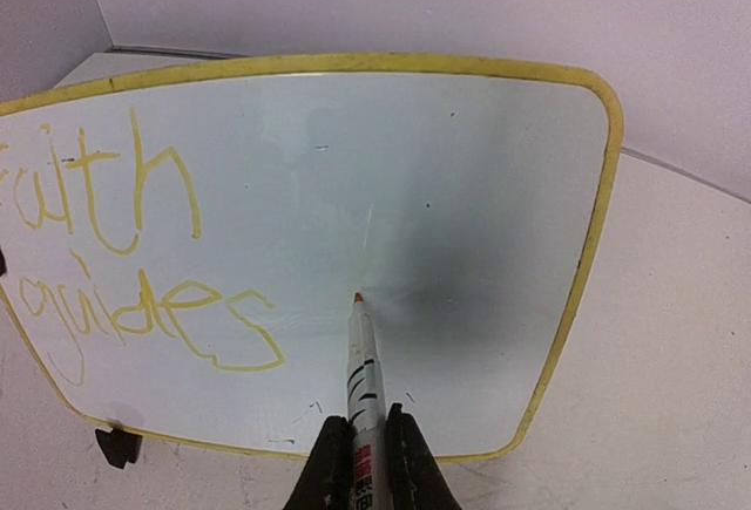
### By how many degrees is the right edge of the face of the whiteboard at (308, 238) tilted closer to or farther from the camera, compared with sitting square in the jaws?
1° closer to the camera

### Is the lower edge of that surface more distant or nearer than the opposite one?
More distant

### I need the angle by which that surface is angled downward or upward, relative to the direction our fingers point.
1° upward

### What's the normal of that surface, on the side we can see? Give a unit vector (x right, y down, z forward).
[0.00, 0.49, -0.87]

